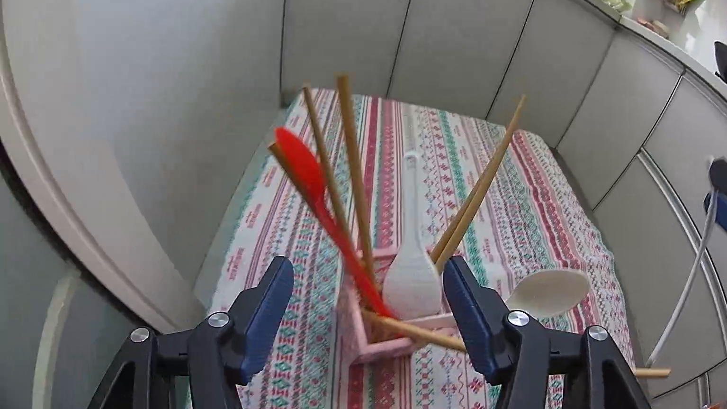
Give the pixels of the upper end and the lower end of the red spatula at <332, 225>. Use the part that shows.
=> <283, 125> and <386, 322>
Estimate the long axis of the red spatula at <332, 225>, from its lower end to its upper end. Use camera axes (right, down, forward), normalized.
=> x=-0.40, y=-0.86, z=-0.32
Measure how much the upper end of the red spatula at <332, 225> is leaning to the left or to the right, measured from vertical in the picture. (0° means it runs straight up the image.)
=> 28 degrees left
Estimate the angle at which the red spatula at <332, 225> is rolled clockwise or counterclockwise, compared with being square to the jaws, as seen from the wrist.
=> 24 degrees CCW
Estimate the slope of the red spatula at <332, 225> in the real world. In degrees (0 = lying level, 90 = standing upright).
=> 47 degrees
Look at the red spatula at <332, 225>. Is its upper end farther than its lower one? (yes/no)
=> No
